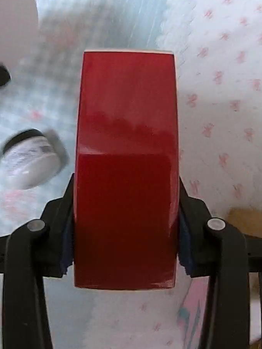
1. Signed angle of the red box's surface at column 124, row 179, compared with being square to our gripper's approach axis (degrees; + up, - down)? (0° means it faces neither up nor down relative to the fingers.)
28
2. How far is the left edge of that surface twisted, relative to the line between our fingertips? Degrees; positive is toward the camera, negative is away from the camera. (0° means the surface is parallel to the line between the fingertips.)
-2
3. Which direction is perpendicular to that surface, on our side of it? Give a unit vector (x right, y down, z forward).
x=0.01, y=0.00, z=-1.00
